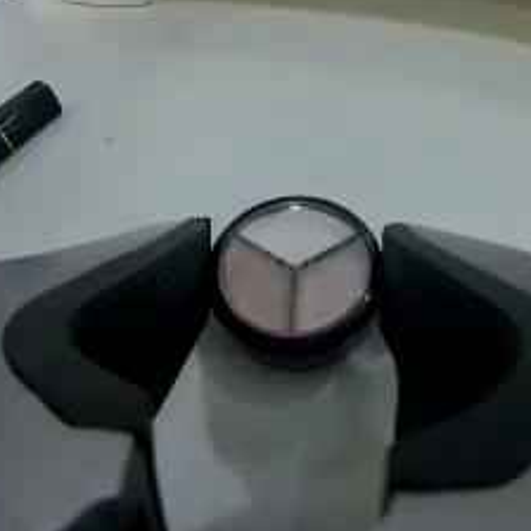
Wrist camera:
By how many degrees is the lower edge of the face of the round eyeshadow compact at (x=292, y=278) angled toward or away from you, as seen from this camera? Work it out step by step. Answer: Normal (right, down, forward): [-0.11, -0.25, -0.96]
Result: 12 deg toward.
